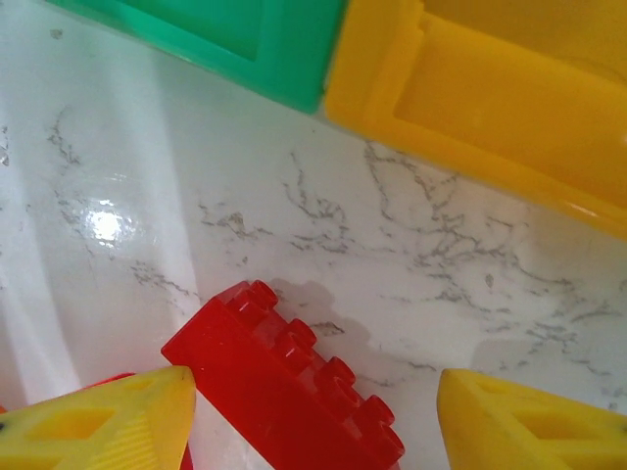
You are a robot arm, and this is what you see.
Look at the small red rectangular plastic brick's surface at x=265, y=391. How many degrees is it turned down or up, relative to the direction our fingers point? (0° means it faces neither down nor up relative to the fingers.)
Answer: up by 24°
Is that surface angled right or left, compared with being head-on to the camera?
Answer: left
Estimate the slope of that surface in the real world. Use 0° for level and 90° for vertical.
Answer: 3°
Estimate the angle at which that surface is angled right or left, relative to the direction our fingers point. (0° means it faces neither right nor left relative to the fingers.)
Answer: left by 6°
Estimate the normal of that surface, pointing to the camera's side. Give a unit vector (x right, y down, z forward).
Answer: x=-0.11, y=0.00, z=-0.99
